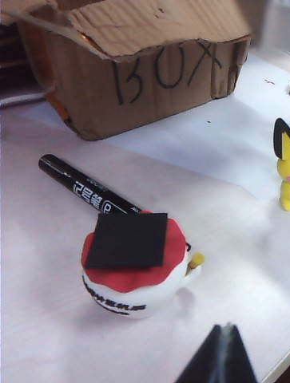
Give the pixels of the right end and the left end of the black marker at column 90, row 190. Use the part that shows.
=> column 134, row 218 and column 40, row 158
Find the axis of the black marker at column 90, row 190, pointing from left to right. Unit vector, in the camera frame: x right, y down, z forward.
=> x=0.66, y=0.40, z=-0.64
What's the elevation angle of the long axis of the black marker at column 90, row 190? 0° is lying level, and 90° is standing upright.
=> 3 deg
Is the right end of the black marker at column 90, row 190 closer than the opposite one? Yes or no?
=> yes
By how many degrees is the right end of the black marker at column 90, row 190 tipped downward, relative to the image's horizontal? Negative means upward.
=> 32
